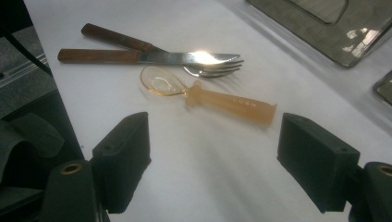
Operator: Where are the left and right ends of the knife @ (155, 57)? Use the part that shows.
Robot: (57, 55) and (238, 60)
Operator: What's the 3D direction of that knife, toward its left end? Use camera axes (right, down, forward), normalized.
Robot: [-0.99, -0.06, 0.12]
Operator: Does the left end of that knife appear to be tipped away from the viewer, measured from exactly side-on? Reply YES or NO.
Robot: YES
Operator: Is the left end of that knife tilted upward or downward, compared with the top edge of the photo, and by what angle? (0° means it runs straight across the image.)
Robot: Upward by 2 deg.
